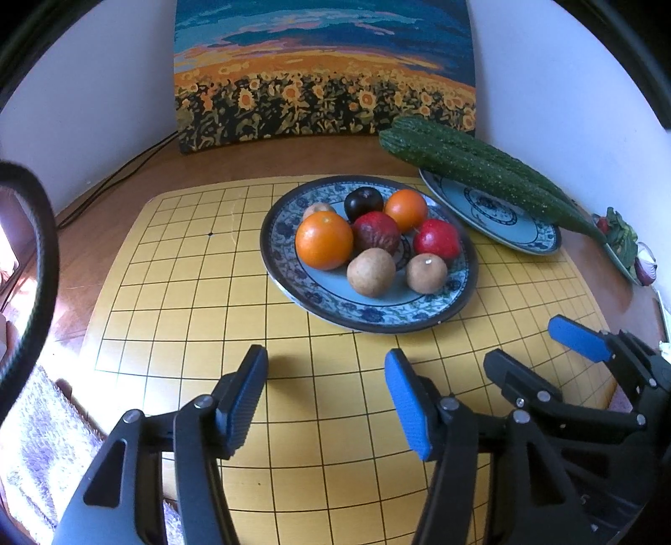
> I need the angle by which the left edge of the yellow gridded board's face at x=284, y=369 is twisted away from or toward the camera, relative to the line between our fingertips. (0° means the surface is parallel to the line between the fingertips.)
Toward the camera by 1 degree.
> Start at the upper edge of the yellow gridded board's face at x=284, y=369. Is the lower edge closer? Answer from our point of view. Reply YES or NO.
YES
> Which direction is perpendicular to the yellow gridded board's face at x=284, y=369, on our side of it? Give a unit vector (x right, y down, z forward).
x=0.07, y=-0.64, z=-0.76
